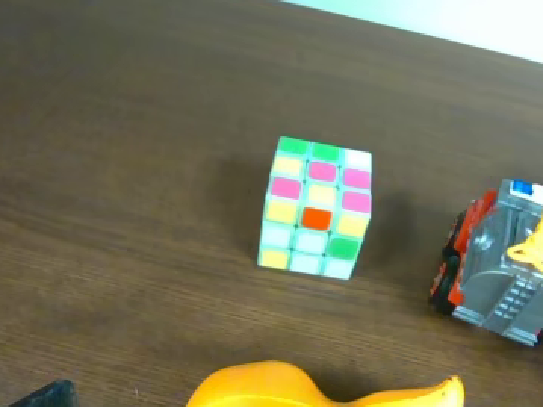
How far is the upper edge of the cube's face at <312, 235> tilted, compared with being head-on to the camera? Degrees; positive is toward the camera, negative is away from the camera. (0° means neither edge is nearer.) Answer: 46
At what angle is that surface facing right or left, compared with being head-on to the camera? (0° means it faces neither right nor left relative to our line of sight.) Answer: Left by 8°
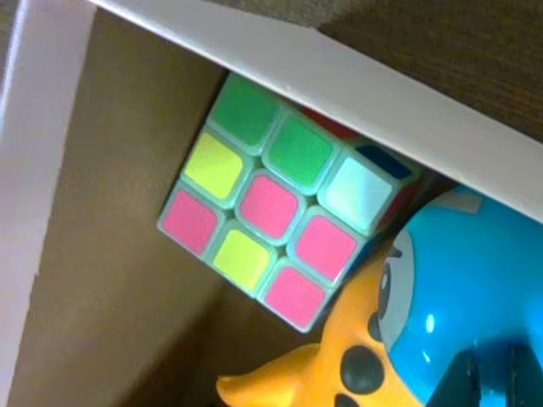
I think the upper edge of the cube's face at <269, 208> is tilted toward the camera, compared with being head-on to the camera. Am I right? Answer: Yes
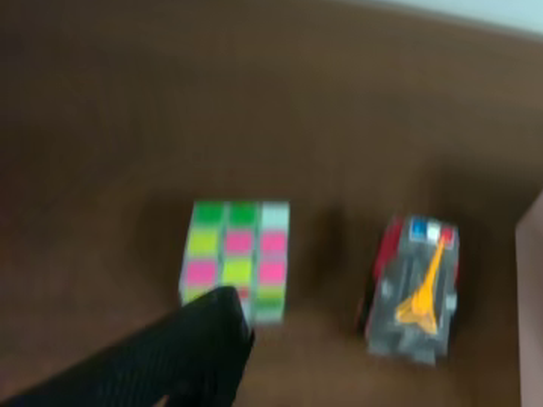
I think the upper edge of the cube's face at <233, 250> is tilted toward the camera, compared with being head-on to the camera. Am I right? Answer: No
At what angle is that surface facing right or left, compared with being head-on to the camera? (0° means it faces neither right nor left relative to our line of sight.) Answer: Left by 4°
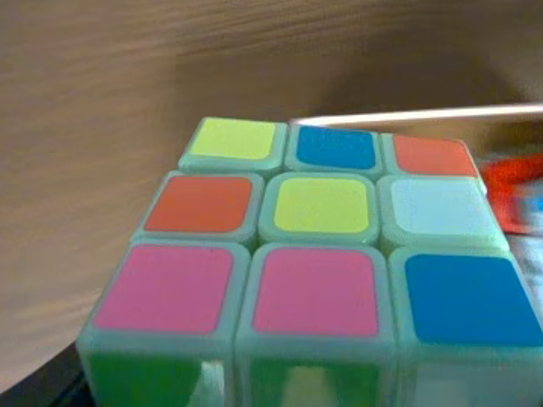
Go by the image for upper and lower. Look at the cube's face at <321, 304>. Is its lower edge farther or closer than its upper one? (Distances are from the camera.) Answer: Closer
